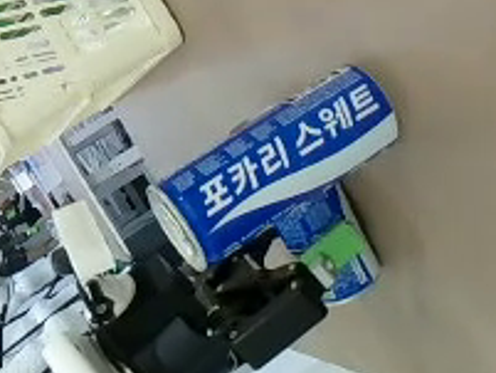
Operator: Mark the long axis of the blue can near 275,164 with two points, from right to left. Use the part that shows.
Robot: 384,94 and 168,235
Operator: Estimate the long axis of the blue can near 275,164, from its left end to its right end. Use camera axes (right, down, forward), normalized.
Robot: [0.81, -0.54, 0.24]
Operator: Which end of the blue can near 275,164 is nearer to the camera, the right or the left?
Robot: Left
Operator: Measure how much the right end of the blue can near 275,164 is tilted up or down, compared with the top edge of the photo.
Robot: Up by 33°
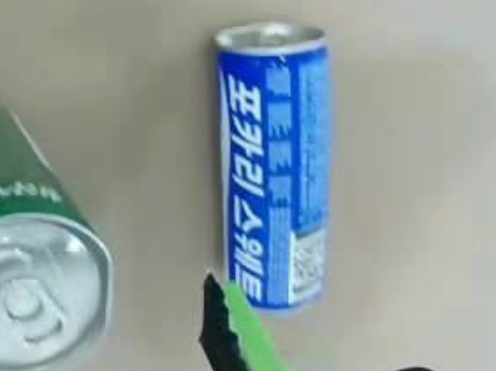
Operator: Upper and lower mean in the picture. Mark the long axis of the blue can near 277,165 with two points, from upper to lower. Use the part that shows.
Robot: 274,22 and 272,308
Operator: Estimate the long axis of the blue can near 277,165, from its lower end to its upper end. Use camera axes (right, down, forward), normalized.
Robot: [-0.01, -0.91, -0.42]
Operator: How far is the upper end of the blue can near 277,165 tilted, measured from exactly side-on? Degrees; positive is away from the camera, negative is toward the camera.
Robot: -24
